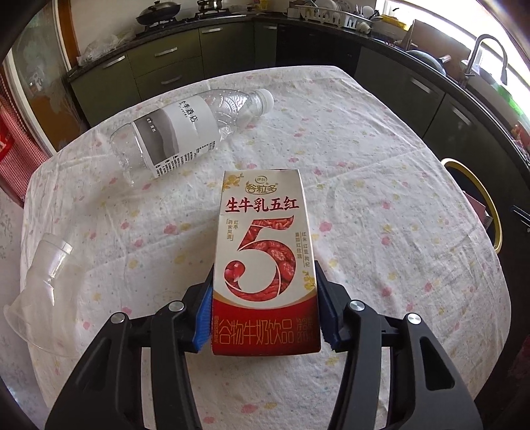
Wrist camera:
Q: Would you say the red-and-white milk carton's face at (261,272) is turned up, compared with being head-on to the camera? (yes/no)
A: Yes.
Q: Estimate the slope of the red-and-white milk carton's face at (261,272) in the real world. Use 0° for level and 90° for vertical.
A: 3 degrees.
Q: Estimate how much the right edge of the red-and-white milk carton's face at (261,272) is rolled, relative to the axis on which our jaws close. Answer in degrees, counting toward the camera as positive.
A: 2
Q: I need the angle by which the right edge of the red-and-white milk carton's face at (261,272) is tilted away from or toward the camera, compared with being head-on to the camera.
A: Toward by 2 degrees.
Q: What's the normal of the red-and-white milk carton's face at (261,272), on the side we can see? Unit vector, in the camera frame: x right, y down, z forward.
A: [-0.02, -0.53, -0.85]
